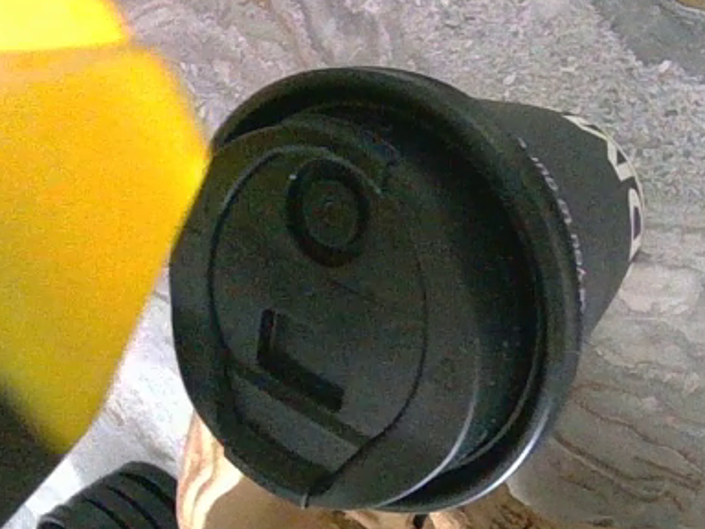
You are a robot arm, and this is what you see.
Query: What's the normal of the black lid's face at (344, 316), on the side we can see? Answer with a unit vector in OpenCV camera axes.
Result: x=-0.59, y=0.20, z=-0.78
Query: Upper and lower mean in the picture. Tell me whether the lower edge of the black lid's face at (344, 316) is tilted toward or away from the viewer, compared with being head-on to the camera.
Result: Away
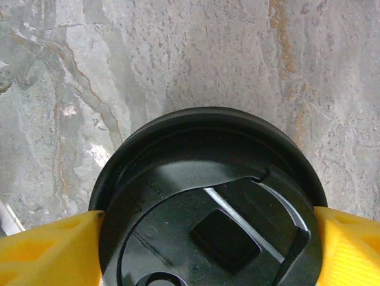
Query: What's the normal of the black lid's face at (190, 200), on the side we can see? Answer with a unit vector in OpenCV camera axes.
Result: x=-0.09, y=0.24, z=-0.97
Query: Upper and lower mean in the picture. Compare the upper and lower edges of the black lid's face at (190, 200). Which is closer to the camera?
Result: Upper
